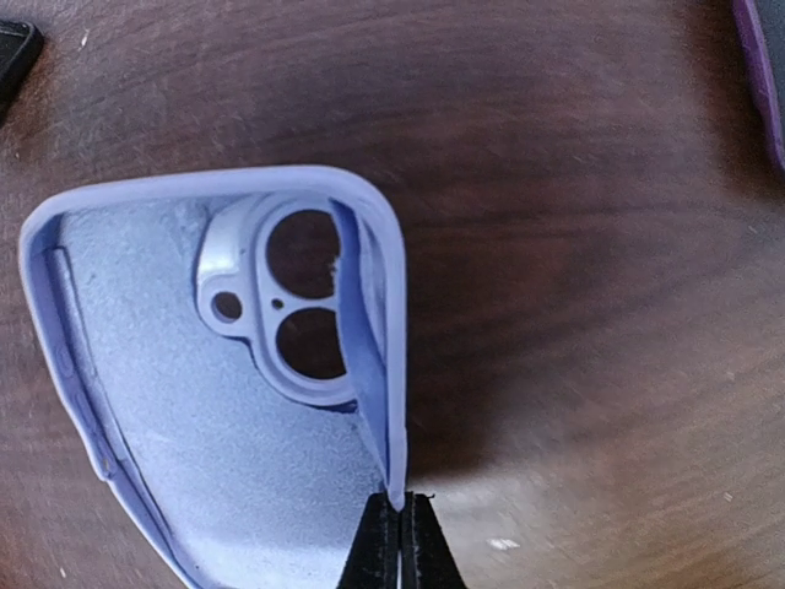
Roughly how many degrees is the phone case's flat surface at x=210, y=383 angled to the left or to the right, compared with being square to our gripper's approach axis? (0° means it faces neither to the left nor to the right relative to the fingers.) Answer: Left by 1°.
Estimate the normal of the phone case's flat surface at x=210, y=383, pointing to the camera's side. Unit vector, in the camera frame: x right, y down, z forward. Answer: [-0.04, 0.05, -1.00]
